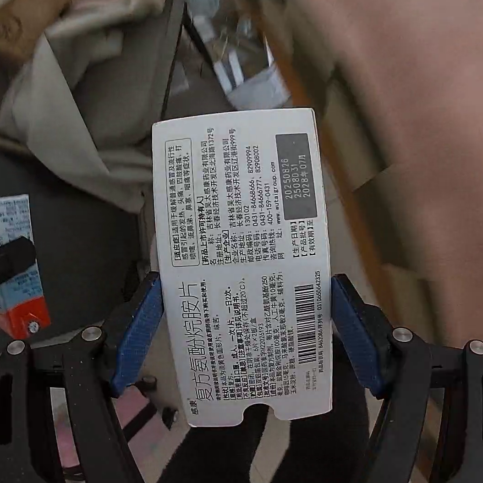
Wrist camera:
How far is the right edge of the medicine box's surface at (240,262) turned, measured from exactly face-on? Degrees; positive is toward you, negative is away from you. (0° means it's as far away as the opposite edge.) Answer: 0
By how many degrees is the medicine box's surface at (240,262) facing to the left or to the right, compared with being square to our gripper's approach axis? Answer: Right by 1 deg.
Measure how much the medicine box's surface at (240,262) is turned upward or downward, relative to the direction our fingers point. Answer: Up by 19 deg.
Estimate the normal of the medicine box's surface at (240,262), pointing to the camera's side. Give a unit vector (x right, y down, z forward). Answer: [0.01, 0.06, -1.00]
